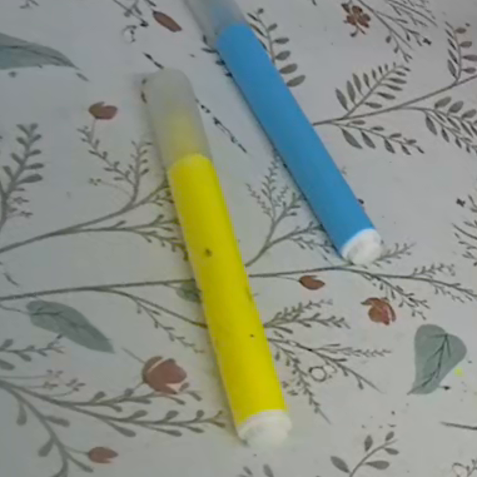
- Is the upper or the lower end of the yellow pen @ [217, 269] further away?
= the upper end
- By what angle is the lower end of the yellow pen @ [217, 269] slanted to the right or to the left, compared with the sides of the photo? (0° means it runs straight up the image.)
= 16° to the right
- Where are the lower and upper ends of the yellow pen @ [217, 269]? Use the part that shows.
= [267, 448] and [162, 70]
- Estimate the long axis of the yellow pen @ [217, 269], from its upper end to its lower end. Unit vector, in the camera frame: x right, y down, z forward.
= (0.18, 0.78, -0.60)
